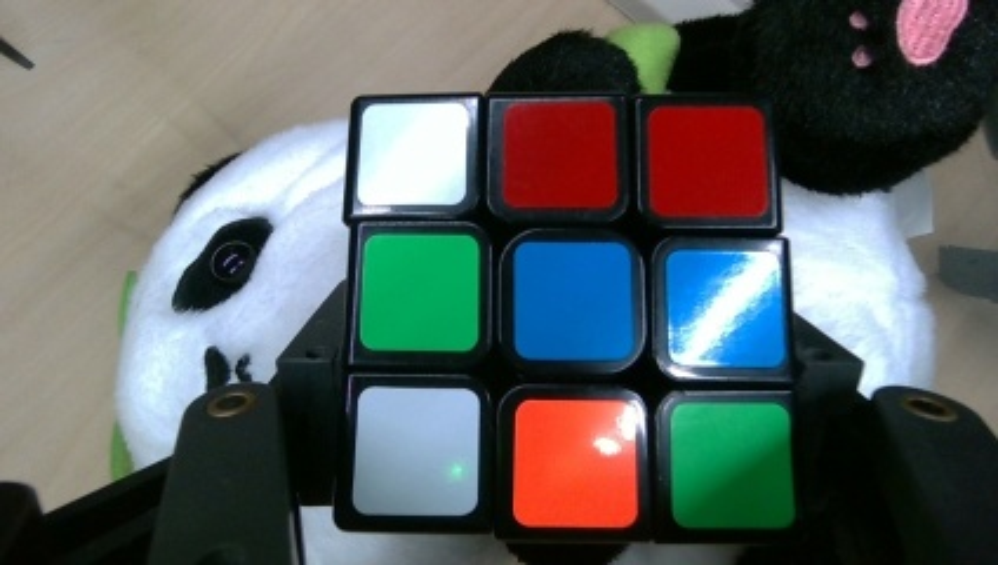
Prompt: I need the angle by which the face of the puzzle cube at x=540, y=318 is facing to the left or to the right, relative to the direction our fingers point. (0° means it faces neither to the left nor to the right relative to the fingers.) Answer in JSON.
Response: {"direction": "left", "degrees": 4}

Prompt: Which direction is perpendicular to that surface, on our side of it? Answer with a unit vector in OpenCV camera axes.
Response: (-0.07, -0.20, -0.98)

